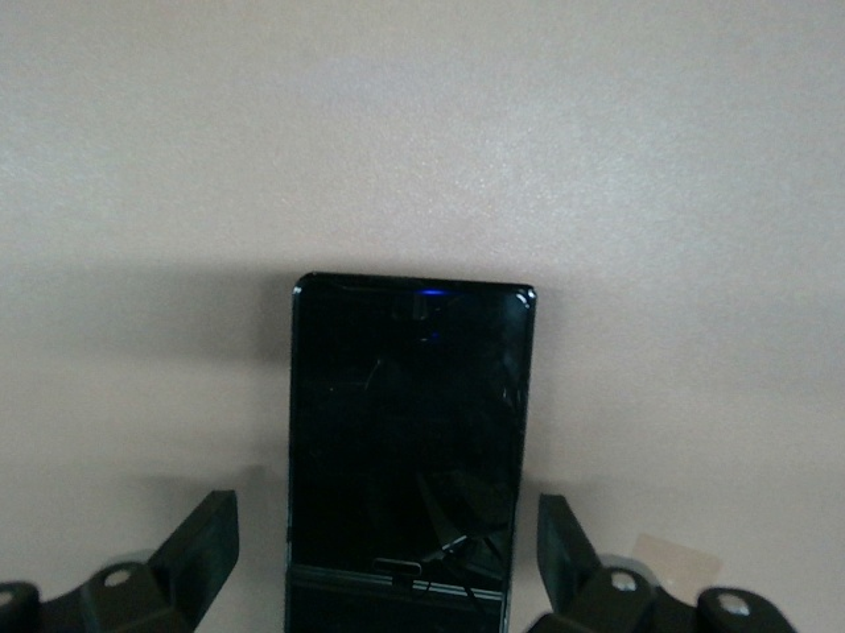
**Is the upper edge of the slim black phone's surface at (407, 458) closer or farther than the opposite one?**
closer

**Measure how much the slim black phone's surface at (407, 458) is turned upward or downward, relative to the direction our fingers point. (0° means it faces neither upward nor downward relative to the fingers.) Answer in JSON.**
{"direction": "none", "degrees": 0}

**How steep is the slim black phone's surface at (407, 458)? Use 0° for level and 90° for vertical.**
2 deg

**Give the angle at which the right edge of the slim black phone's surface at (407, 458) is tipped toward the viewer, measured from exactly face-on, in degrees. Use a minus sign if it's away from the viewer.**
6

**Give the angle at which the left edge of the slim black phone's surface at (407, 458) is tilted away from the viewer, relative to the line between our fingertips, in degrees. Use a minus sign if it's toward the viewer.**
4

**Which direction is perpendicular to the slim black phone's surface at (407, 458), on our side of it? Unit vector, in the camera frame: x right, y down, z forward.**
x=-0.06, y=0.12, z=-0.99

